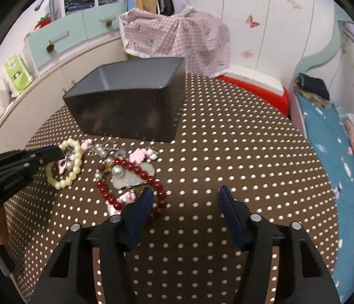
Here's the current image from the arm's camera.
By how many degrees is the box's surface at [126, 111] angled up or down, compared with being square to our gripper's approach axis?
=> Down by 41°.
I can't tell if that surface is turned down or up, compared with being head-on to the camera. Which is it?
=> Down.
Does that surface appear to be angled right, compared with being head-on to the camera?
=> No.
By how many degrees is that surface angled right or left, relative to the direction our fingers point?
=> Left by 12°.
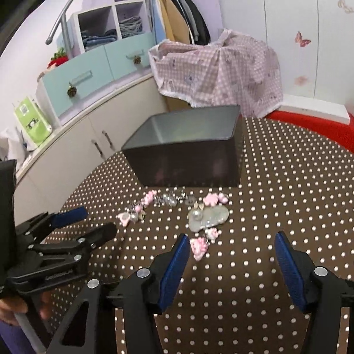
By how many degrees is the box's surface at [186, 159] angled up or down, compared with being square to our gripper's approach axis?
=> Down by 35°.
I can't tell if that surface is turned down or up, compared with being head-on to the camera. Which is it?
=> Down.
